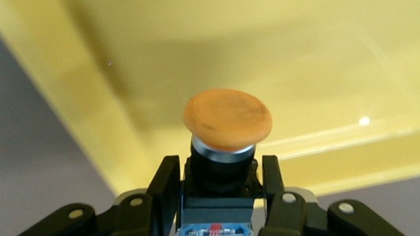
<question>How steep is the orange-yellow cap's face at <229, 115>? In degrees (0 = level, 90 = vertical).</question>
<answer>89°</answer>
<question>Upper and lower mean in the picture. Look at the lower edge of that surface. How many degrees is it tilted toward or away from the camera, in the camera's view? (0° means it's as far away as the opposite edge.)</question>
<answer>toward by 46°</answer>
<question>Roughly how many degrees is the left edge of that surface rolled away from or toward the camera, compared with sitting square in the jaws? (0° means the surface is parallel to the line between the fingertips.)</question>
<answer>toward by 7°</answer>
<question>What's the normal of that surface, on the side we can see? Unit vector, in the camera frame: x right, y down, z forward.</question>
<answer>(0.05, -0.72, -0.70)</answer>
